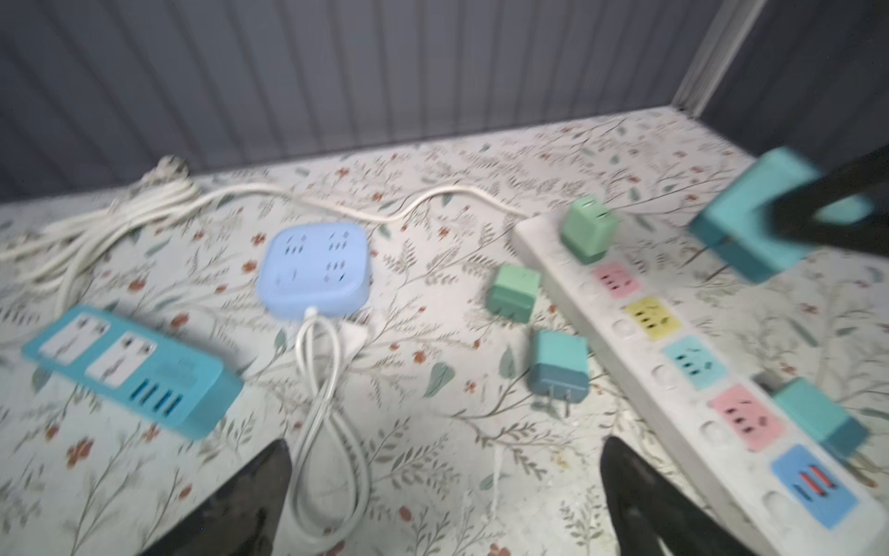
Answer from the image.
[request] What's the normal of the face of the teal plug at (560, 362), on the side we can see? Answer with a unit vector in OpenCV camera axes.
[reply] x=-0.01, y=-0.67, z=-0.75
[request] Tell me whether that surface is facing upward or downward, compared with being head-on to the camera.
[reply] up
